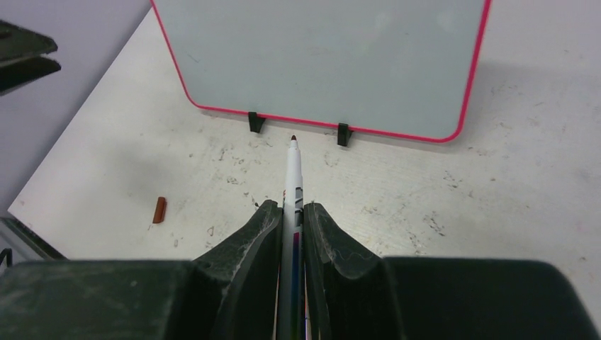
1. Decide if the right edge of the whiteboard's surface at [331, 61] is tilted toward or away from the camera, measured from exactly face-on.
Toward
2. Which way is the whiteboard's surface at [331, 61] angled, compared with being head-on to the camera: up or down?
Down
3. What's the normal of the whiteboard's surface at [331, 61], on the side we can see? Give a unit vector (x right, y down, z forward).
[-0.44, 0.62, -0.66]
